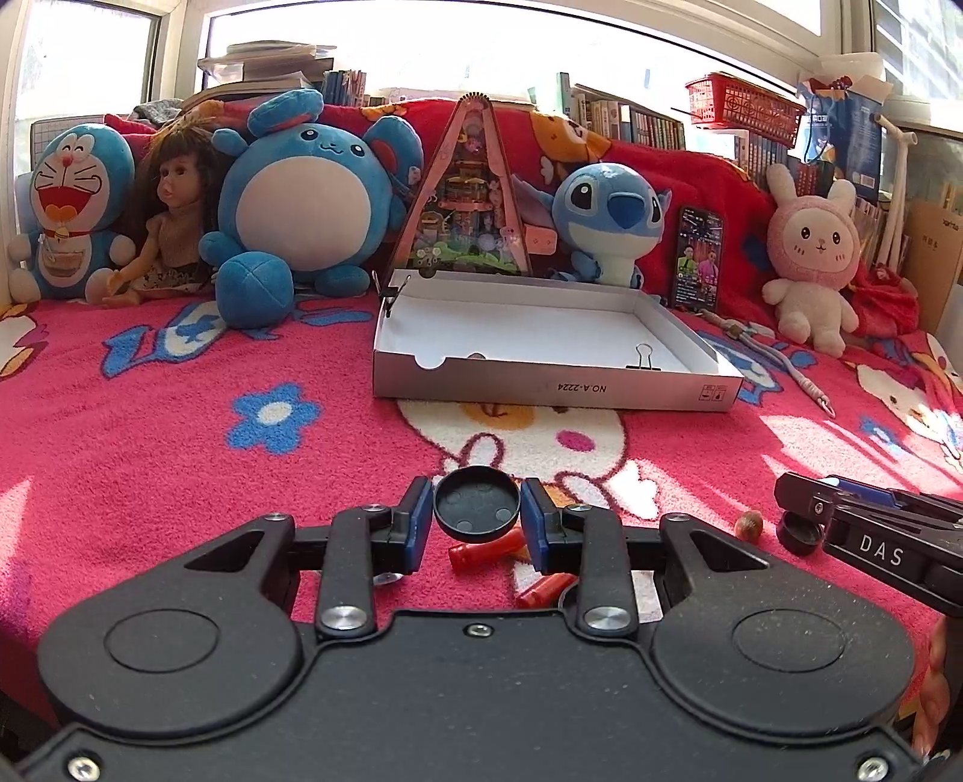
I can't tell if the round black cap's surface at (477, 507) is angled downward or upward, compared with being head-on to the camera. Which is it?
up
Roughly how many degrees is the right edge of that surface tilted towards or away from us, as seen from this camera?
2 degrees towards
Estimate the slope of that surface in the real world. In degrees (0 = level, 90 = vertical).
10 degrees
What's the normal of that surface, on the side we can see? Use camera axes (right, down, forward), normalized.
x=-0.02, y=-0.80, z=-0.61
